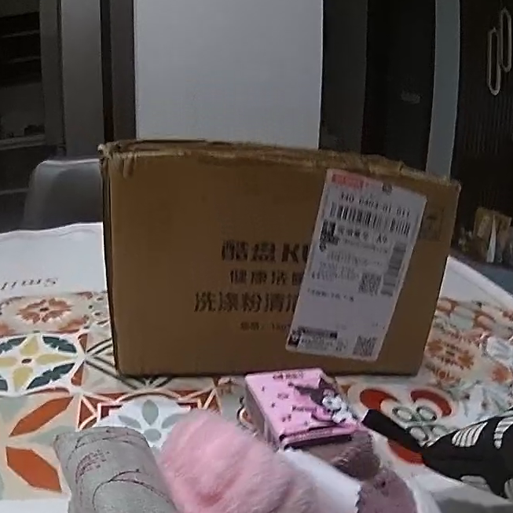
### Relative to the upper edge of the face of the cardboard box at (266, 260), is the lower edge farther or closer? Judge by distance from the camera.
Farther

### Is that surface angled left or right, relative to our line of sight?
Right

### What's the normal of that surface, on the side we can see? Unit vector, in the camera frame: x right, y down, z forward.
x=0.22, y=0.31, z=-0.92

